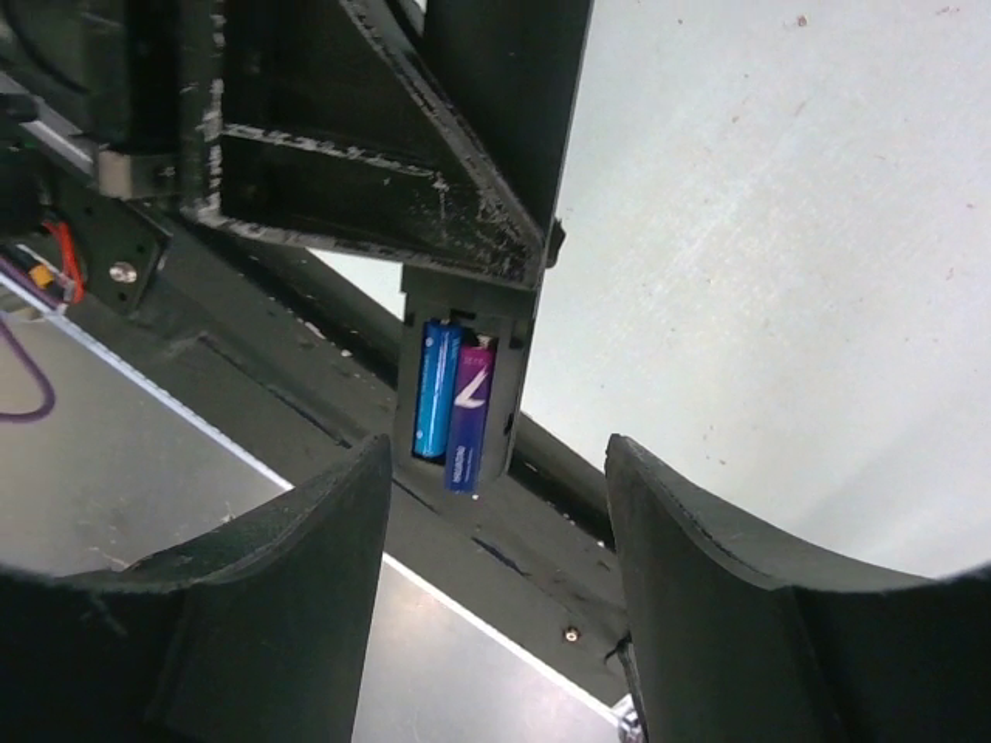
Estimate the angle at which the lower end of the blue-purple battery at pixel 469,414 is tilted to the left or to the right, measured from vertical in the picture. 8 degrees left
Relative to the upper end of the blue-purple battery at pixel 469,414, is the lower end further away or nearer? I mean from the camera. Further away
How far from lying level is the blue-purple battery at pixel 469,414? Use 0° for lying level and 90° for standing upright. 12 degrees
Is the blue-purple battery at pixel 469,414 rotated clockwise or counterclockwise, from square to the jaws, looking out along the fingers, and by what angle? 11 degrees CW
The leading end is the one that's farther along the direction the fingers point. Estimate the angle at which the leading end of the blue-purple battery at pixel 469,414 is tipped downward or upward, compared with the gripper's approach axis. 52 degrees up
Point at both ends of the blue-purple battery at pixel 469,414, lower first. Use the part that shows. 458,492 and 479,337
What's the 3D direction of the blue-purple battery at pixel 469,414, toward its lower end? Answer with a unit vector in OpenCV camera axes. x=-0.14, y=0.96, z=0.22
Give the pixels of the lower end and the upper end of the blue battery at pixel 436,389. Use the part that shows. 428,457 and 444,321
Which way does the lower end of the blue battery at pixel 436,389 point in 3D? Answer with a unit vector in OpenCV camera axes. x=-0.14, y=0.94, z=0.30
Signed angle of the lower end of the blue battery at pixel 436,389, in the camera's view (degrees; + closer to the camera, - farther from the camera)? -20
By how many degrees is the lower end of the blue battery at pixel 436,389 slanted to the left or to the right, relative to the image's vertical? 7 degrees left
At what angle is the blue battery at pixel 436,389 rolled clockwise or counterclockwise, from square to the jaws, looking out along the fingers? 10 degrees CW
